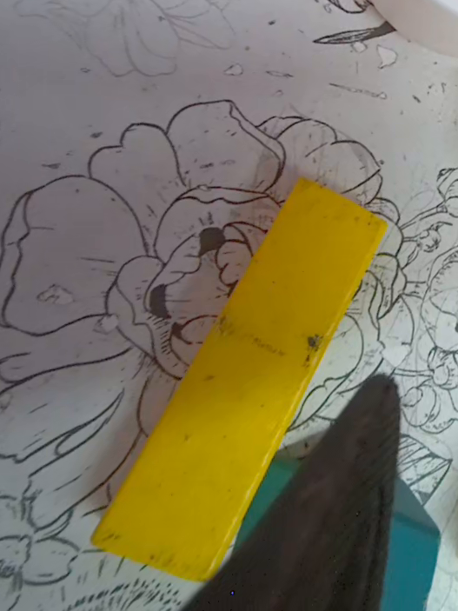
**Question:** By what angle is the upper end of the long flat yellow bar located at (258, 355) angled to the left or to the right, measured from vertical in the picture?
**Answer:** Right by 28°.

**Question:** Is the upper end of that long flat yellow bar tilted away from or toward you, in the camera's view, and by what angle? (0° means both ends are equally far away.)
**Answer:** Toward by 6°.

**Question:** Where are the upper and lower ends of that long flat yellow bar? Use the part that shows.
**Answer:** (343, 197) and (145, 566)

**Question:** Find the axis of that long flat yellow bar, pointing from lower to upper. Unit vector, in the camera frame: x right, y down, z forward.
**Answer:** (0.46, -0.89, -0.06)

